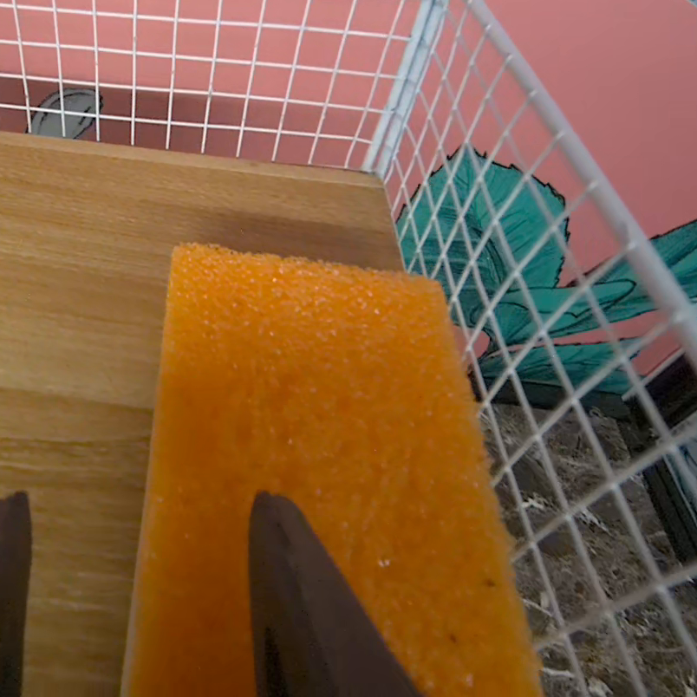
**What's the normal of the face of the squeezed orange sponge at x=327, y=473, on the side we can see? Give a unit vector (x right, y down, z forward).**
x=0.28, y=-0.54, z=-0.79

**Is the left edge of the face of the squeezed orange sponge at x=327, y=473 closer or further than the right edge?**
Closer.

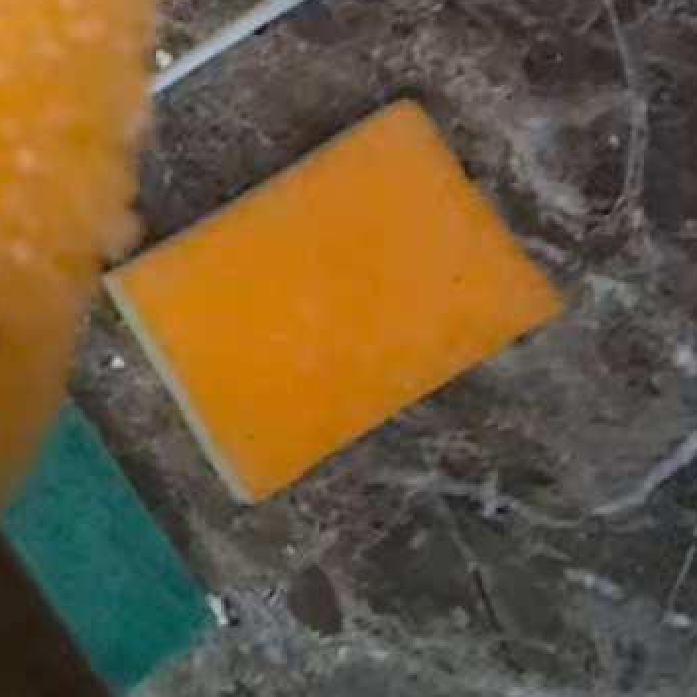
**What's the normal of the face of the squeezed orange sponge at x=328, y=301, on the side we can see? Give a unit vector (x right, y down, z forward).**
x=0.36, y=-0.06, z=-0.93

